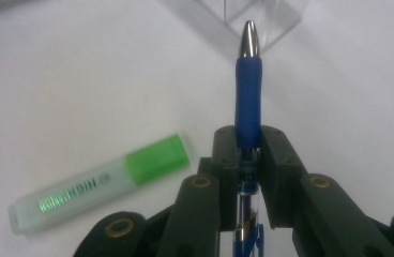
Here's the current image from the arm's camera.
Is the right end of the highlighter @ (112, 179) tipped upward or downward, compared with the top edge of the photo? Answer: upward
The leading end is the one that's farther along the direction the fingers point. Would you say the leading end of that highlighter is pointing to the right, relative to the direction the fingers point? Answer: yes
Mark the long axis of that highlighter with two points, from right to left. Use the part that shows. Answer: (184, 147) and (10, 224)
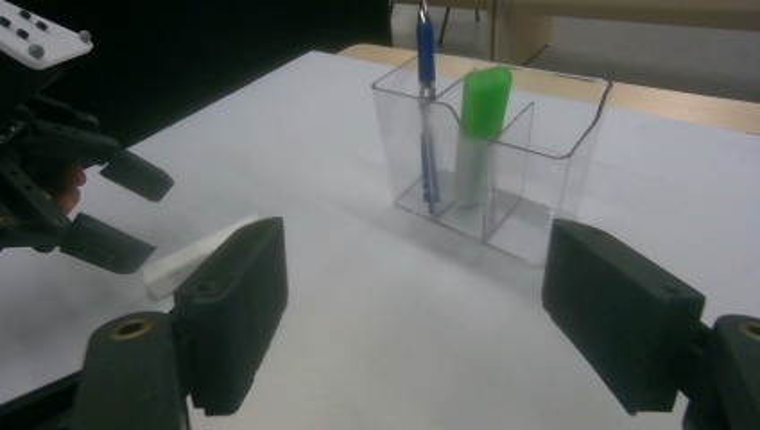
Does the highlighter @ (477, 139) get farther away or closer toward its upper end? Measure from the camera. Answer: closer
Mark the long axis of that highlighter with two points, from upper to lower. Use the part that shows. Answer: (493, 65) and (463, 207)
